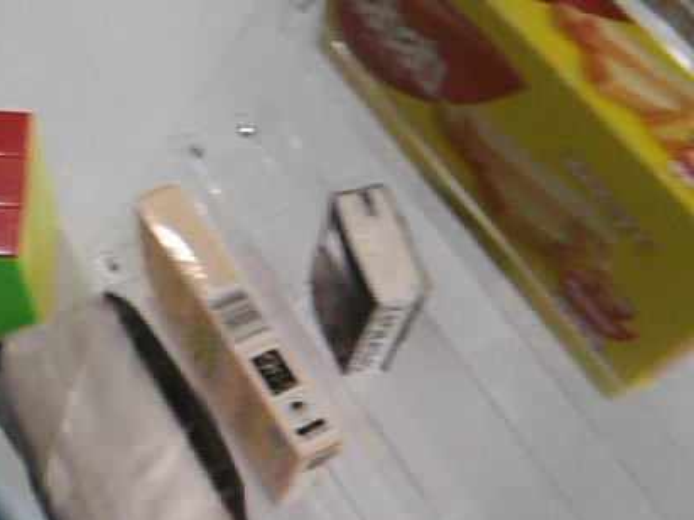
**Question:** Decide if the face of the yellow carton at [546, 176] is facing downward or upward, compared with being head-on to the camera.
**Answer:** Down.

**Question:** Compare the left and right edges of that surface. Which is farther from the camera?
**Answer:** Left.

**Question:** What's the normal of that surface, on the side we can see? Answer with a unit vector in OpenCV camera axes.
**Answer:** [-0.80, 0.41, -0.45]

